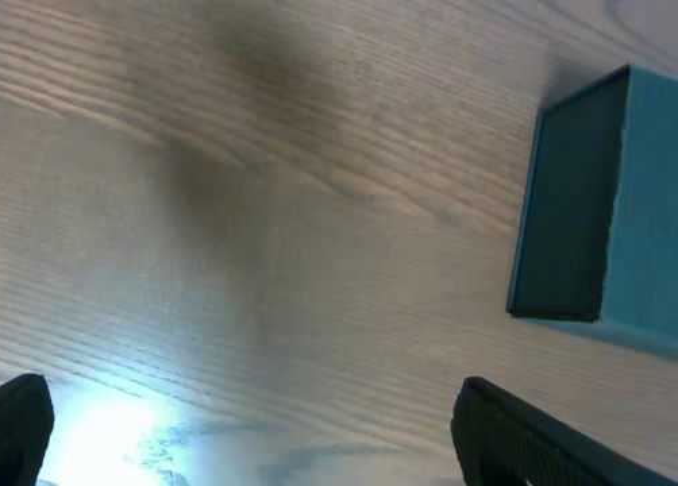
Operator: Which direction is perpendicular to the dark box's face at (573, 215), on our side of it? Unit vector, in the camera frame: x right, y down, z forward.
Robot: (-0.93, -0.25, -0.27)
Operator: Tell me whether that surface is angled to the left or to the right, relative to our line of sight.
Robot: Left.
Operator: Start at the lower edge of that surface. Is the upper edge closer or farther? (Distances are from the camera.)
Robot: Farther.
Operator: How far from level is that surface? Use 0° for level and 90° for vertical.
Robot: 88 degrees.
